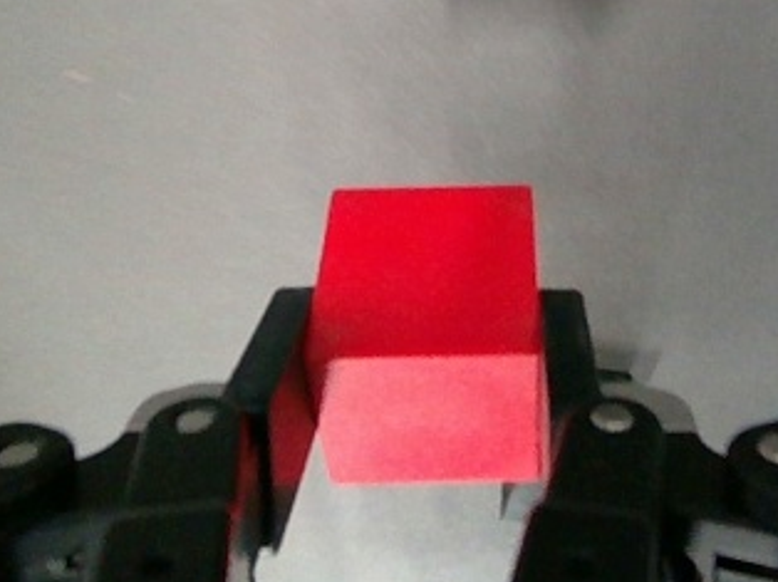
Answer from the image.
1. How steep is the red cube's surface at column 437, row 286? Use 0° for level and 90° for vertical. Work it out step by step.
Normal (right, down, forward): x=-0.10, y=-0.63, z=-0.77
Up: x=-0.13, y=0.80, z=-0.59
Result: 87 deg
